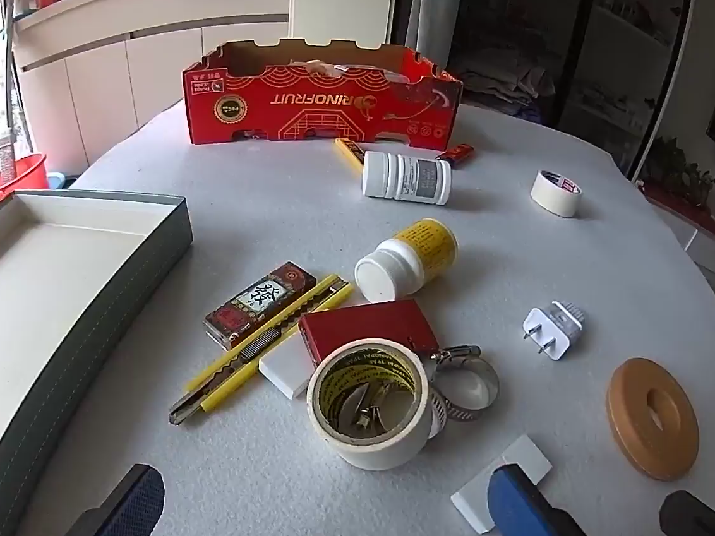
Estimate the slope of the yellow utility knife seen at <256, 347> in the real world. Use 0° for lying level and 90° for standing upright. 1°.
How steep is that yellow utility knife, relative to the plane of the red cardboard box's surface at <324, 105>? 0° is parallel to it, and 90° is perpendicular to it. 48°.
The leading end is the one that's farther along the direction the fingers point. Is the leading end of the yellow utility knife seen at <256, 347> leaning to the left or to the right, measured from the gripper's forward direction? To the right.
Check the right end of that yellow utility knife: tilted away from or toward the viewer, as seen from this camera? Away from the viewer.
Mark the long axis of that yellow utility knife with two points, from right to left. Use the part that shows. <343, 274> and <171, 423>
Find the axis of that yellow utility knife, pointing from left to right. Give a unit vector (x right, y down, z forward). [0.58, -0.48, 0.66]
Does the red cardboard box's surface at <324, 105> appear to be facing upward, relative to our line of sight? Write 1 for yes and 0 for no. 0
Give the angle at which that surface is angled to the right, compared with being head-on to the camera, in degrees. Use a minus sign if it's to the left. 3
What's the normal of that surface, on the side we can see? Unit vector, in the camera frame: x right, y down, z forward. [0.10, 0.67, -0.73]
